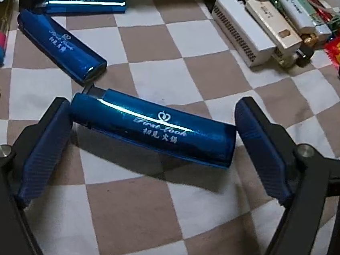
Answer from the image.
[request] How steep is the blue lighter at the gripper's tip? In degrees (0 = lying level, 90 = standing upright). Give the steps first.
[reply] Ends: right column 234, row 151; left column 73, row 96
Axis, left to right (right, down, forward): (0.95, 0.32, 0.02)
Up: (0.19, -0.43, -0.88)
Result: 1°
